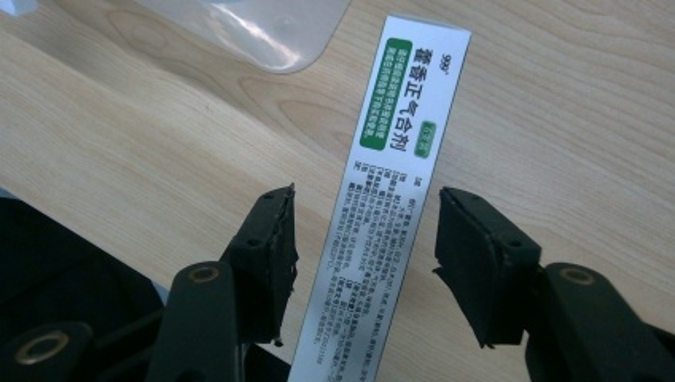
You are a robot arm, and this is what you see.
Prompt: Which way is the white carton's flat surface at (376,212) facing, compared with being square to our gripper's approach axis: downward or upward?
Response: Up.

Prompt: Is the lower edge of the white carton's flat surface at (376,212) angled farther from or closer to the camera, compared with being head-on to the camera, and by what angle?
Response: Farther by 4°.

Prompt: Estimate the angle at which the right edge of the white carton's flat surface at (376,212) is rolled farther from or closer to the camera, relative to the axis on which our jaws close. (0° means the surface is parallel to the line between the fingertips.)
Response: Closer by 7°.

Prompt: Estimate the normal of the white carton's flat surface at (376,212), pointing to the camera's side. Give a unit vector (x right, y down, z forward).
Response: x=-0.12, y=0.01, z=-0.99

